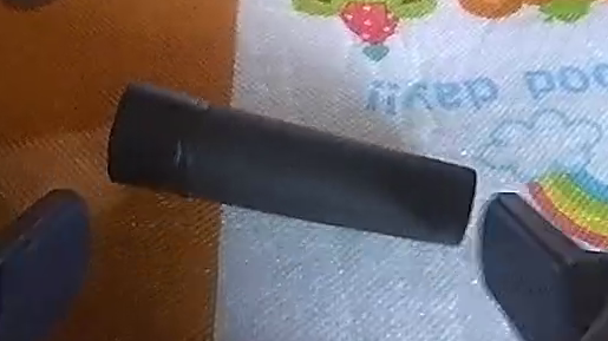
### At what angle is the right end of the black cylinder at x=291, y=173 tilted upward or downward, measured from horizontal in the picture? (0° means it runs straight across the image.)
12 deg down

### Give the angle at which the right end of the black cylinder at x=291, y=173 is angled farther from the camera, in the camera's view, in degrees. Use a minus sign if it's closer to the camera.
-4

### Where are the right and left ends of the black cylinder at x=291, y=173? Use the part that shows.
x=471, y=210 and x=111, y=131

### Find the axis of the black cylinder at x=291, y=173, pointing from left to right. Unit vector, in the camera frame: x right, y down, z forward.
x=0.98, y=0.21, z=-0.05

